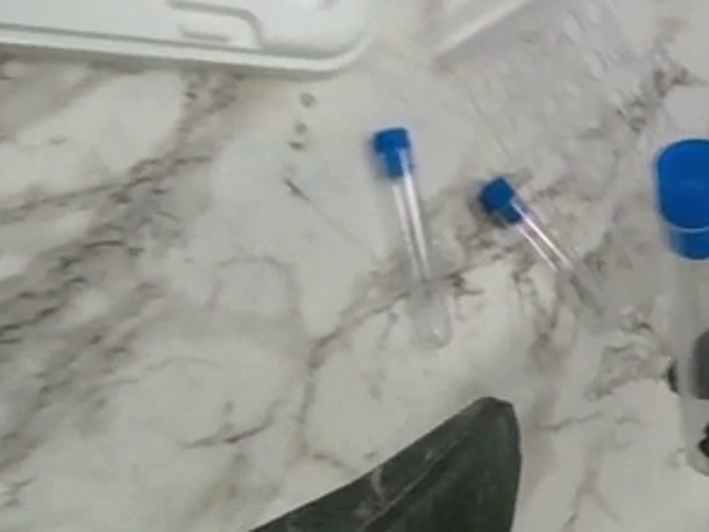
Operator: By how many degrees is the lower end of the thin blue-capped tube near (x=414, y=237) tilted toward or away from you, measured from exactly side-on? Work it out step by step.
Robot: Ends: lower (x=439, y=345); upper (x=389, y=127)
Axis, upper to lower (right, down, forward): x=0.21, y=0.98, z=-0.06
Result: 4° toward me
